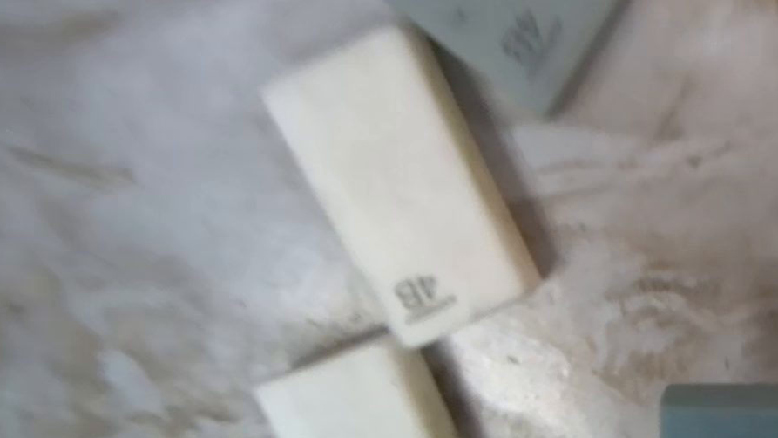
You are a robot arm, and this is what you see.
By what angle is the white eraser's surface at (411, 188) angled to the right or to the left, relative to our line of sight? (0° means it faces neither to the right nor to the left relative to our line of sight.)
Left by 27 degrees
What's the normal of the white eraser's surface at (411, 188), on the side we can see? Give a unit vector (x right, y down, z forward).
(-0.47, 0.13, -0.87)
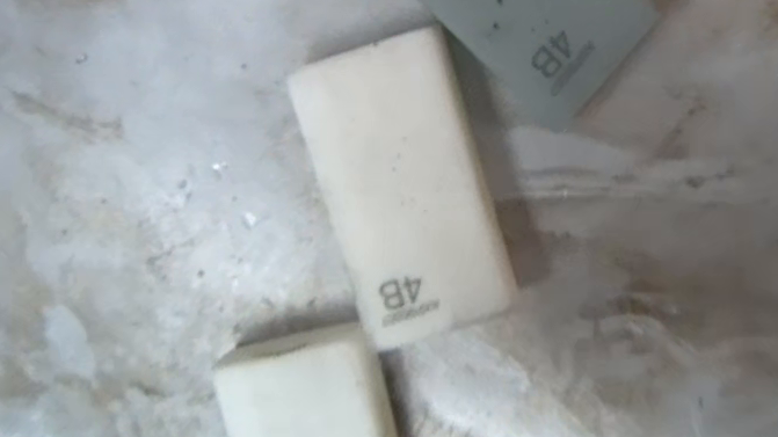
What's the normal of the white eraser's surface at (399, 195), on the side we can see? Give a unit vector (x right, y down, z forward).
(-0.23, 0.24, -0.94)
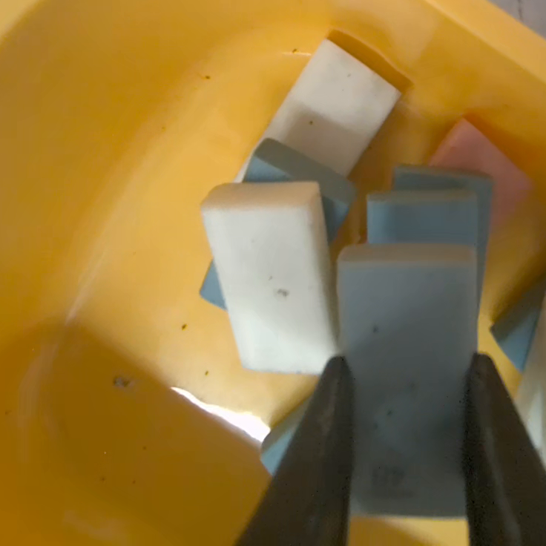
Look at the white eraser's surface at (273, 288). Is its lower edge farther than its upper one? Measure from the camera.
Yes
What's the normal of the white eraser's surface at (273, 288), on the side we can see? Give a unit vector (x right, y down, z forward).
(-0.35, 0.59, -0.73)
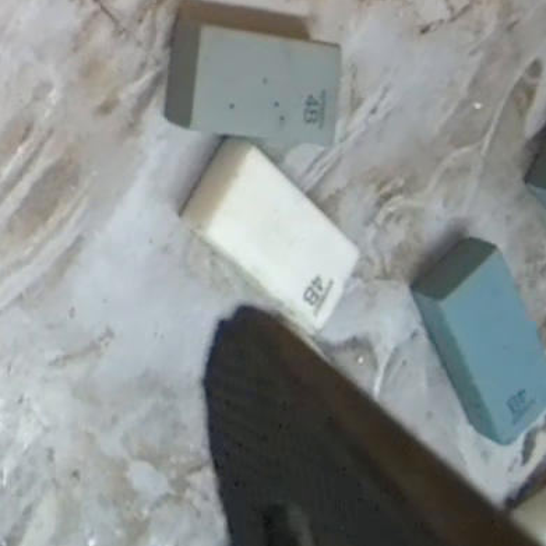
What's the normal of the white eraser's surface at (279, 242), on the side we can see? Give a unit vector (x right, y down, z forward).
(0.67, 0.28, -0.69)
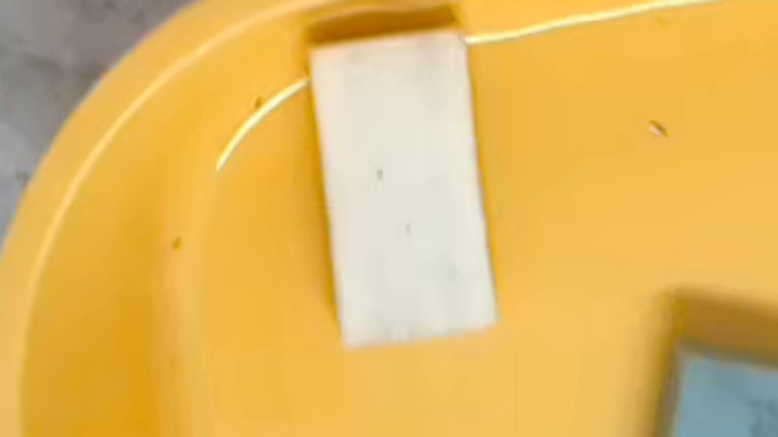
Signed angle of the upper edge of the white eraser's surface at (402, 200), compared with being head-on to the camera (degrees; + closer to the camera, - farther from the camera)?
14
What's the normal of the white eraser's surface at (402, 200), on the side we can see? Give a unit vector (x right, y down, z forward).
(0.05, 0.26, -0.96)
